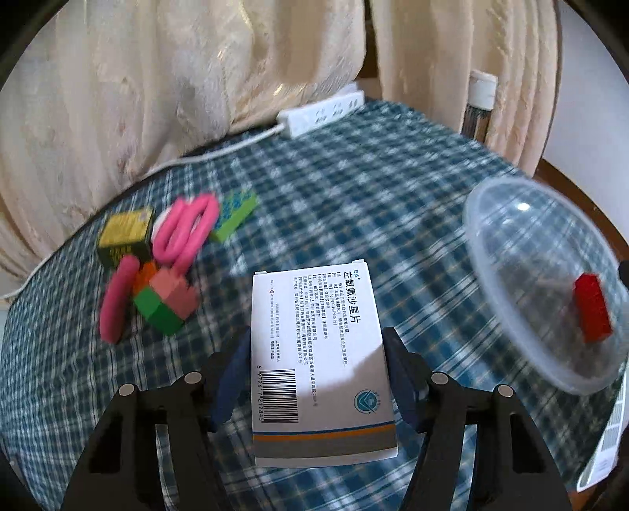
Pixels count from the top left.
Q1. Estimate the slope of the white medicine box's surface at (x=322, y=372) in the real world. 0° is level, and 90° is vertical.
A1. 4 deg.

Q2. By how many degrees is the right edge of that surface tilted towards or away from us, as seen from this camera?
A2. Towards us by 3 deg.

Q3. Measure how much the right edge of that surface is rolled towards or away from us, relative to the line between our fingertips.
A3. Towards us by 6 deg.

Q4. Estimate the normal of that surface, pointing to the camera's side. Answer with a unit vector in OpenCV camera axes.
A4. [-0.09, -0.58, -0.81]

